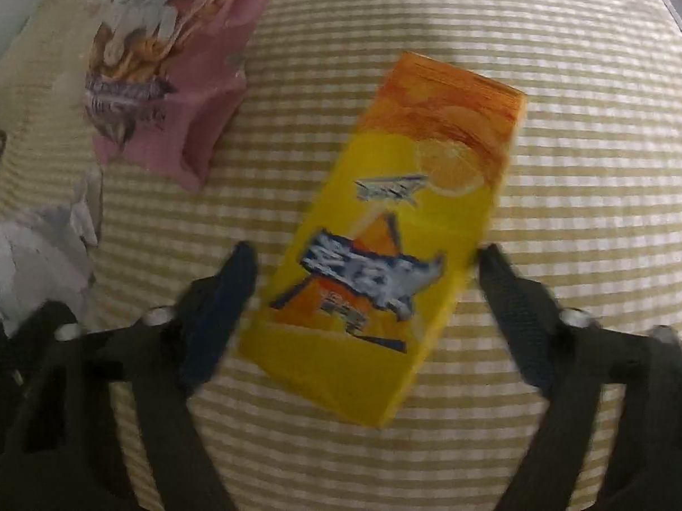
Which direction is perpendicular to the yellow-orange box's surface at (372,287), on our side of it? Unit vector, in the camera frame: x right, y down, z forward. x=-0.24, y=-0.19, z=-0.95
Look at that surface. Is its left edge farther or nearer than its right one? Farther
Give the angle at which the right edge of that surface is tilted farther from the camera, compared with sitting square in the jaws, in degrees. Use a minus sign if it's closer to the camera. -10
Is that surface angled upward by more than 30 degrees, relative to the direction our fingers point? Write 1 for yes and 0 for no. 1
